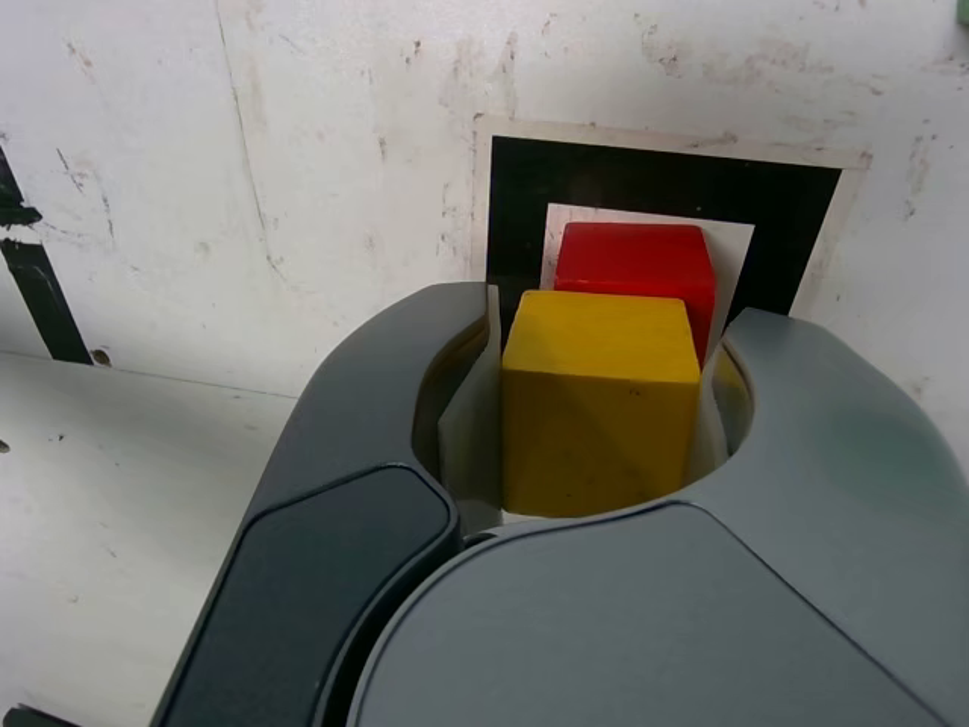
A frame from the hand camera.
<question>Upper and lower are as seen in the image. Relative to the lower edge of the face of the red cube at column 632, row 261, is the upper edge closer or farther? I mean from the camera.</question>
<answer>farther</answer>
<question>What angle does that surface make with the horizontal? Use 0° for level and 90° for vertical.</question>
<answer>90 degrees</answer>
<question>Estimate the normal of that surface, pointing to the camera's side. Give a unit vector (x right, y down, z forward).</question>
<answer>x=-0.03, y=-0.83, z=-0.56</answer>
